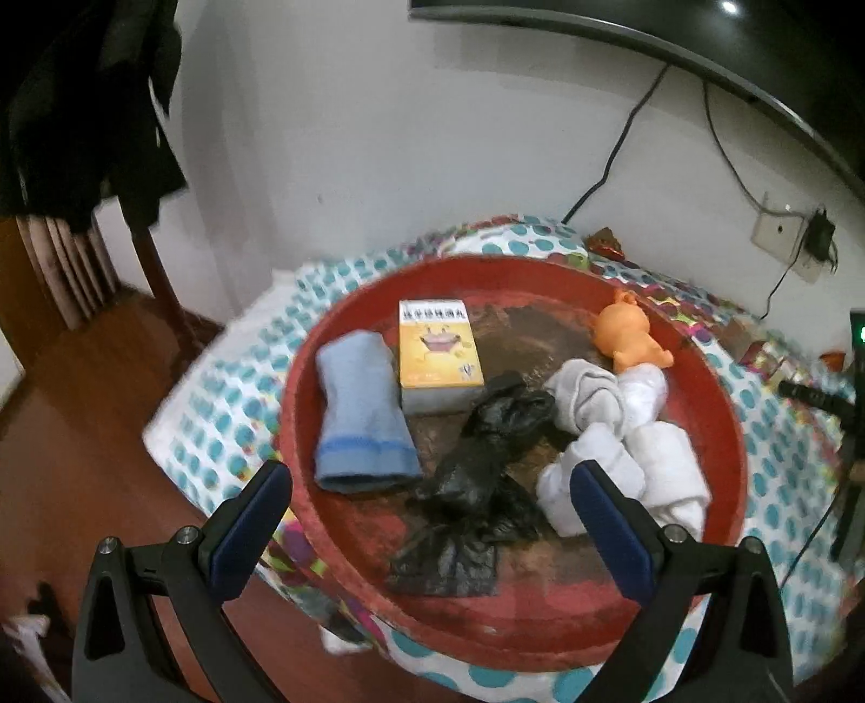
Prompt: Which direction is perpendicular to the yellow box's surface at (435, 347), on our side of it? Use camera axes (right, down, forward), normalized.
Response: [0.05, -0.71, -0.70]

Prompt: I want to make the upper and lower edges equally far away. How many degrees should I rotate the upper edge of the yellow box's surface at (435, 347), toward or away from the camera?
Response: turn it 46° toward the camera

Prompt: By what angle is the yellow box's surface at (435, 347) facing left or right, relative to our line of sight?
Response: 4° right

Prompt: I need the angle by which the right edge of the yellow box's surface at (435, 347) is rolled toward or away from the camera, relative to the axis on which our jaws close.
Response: 2° away

